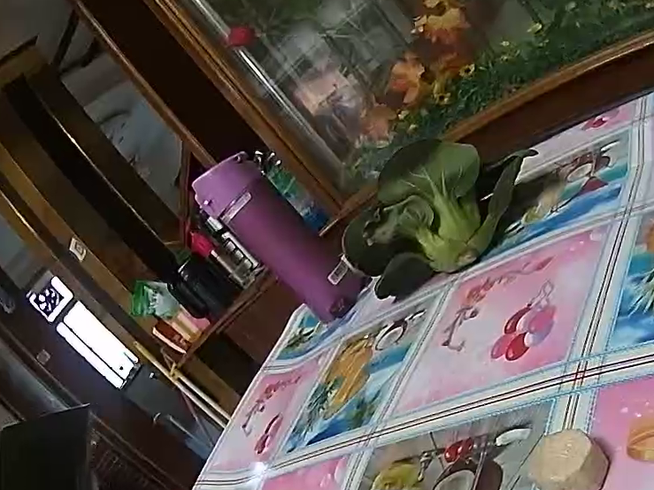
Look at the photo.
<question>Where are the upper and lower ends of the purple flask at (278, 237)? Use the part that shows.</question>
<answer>(210, 163) and (349, 310)</answer>
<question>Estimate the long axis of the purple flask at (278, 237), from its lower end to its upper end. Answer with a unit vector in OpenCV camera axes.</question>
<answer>[-0.68, -0.72, -0.11]</answer>
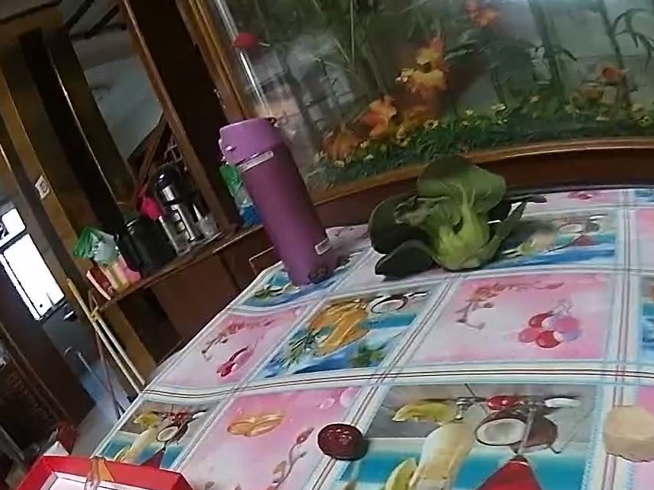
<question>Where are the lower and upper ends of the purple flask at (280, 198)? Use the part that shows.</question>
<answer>(319, 282) and (242, 116)</answer>
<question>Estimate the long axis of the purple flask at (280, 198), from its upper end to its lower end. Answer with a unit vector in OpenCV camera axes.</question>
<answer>[0.40, 0.89, 0.21]</answer>
